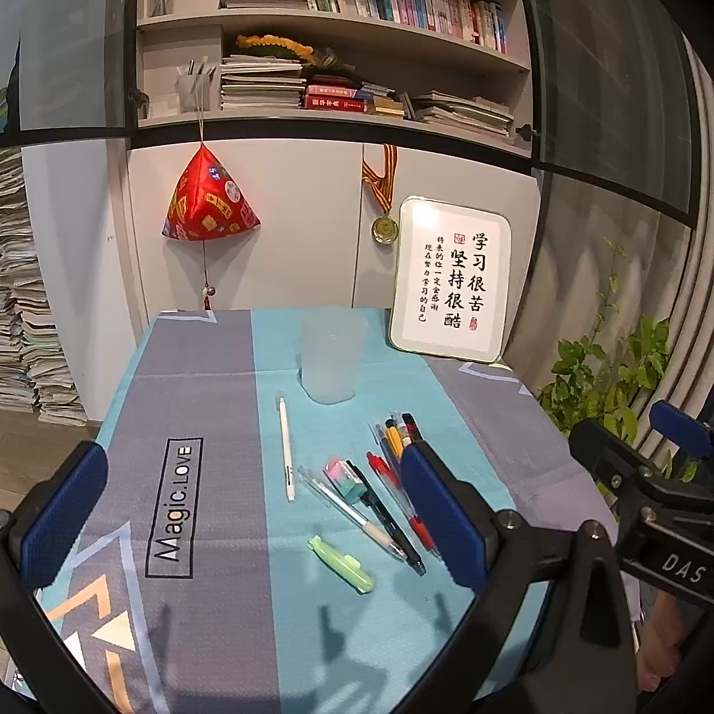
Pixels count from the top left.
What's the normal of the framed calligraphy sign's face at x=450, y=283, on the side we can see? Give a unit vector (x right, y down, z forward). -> x=0.00, y=0.13, z=-0.99
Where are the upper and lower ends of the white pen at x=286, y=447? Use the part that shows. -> x=281, y=393 and x=291, y=501
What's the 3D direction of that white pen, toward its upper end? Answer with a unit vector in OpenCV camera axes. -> x=-0.25, y=-0.57, z=0.78
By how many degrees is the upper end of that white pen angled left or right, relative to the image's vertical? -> left by 6°
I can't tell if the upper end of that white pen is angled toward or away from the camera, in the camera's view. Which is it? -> away
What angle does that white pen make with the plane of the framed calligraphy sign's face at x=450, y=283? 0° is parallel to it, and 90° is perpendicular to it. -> 58°
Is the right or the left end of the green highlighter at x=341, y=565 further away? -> left
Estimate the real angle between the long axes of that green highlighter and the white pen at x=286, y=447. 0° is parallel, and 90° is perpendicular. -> 39°
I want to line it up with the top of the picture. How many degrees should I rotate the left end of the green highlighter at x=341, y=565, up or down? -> turn it down by 38°
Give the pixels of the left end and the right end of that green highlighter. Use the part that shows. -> x=309, y=539 and x=373, y=589
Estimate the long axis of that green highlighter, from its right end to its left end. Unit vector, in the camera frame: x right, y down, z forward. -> x=-0.80, y=-0.39, z=0.45
